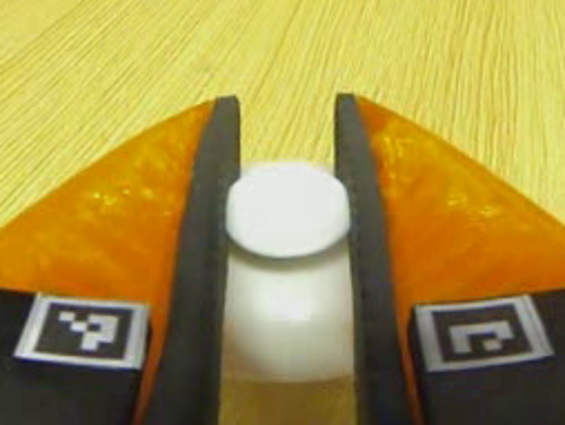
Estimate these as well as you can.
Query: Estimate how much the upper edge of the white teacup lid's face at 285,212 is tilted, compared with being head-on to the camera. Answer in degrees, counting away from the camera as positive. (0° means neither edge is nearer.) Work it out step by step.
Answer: Normal (right, down, forward): [-0.02, -0.66, -0.75]
Result: 41
